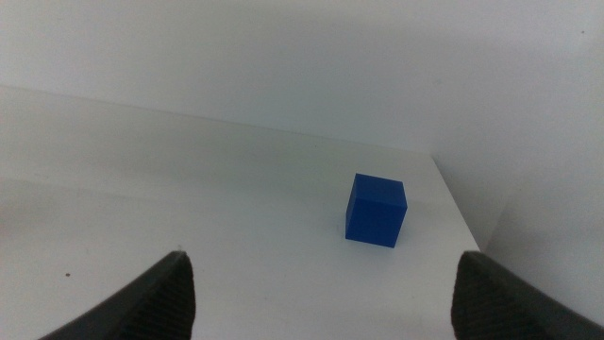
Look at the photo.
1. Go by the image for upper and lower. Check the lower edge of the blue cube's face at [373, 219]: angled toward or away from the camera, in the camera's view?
Away from the camera.
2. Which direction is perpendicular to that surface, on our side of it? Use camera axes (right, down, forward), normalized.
x=-0.17, y=0.63, z=-0.75
